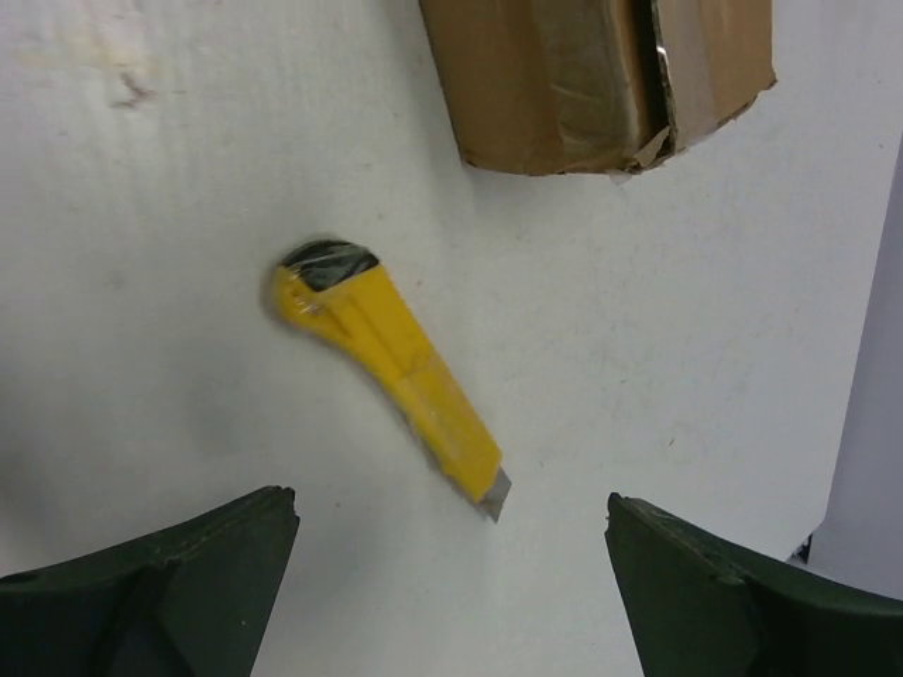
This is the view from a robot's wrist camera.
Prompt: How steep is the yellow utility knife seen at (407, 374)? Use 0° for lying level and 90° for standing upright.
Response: 1°

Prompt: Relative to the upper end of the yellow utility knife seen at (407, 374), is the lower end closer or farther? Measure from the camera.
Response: farther

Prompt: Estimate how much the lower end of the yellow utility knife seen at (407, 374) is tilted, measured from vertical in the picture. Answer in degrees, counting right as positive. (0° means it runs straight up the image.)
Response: 38

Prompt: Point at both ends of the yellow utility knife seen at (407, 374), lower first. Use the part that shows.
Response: (511, 505) and (303, 242)

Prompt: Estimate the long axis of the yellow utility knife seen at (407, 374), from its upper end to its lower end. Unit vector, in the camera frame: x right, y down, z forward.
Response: (0.44, 0.65, 0.62)

